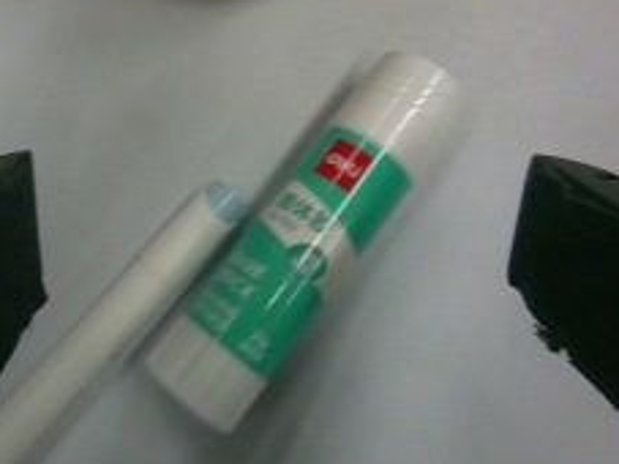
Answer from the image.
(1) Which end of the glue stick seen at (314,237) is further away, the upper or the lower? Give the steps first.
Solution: Ends: lower (184,404); upper (443,69)
Axis, upper to lower (right, down, forward): x=-0.60, y=0.77, z=-0.20
Result: the upper end
